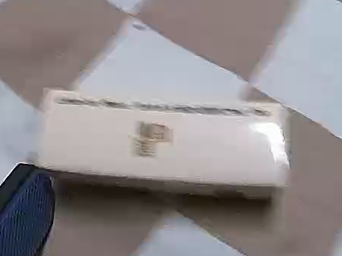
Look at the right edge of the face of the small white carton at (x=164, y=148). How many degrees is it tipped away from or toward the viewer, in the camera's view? 8° toward.
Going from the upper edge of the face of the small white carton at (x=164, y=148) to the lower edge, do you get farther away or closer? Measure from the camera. Closer.
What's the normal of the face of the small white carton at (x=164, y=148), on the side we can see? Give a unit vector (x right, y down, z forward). (-0.13, -0.31, -0.94)
